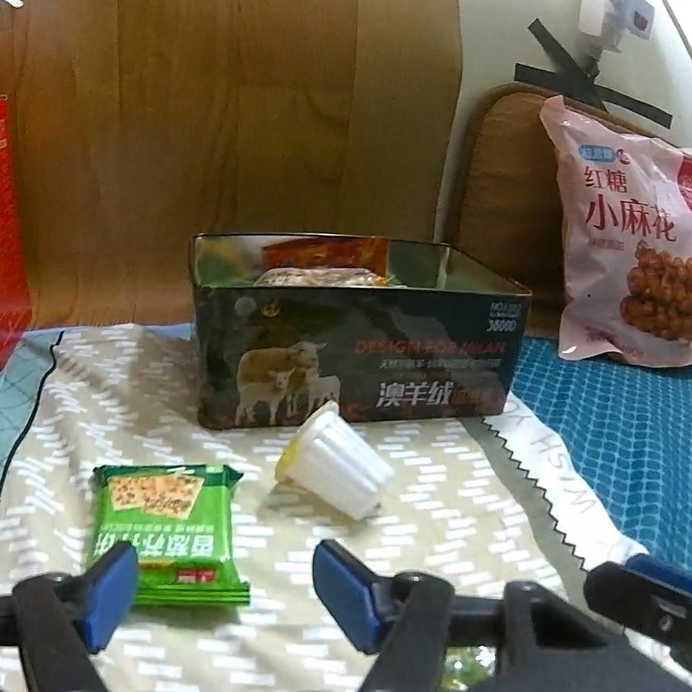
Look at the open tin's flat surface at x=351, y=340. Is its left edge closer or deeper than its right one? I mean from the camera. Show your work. Normal (right, down, forward): [0.29, 0.41, -0.86]
Result: Closer.
